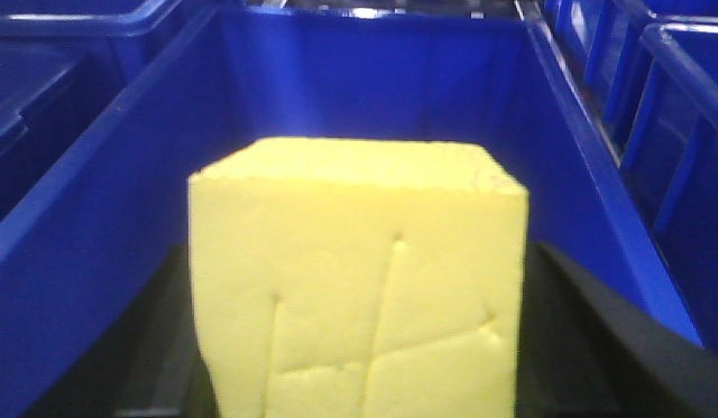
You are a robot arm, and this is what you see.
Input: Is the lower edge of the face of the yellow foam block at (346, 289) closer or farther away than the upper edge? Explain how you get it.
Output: Normal (right, down, forward): (0.01, 0.31, -0.95)
Result: farther away
